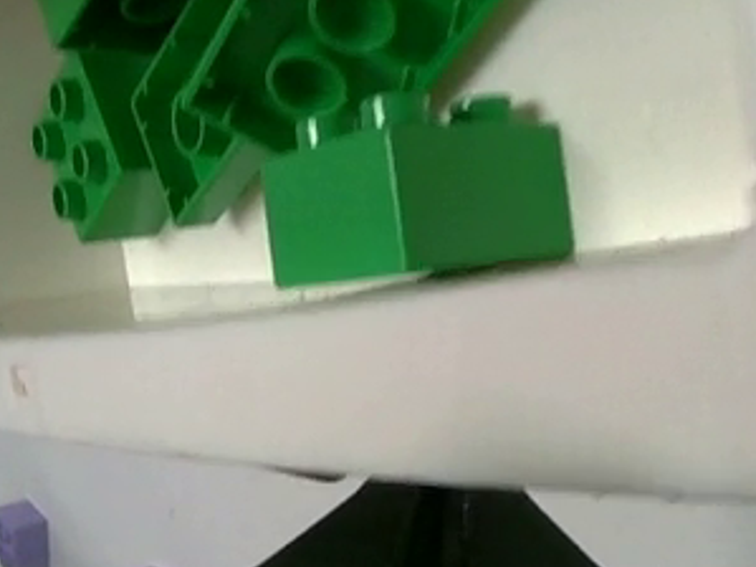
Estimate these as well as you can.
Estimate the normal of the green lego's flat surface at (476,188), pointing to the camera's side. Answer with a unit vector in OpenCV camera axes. x=0.50, y=-0.18, z=-0.85
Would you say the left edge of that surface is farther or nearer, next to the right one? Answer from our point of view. Nearer.
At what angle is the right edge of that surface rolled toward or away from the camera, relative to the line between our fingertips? 37 deg away.
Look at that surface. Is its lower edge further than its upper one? No.
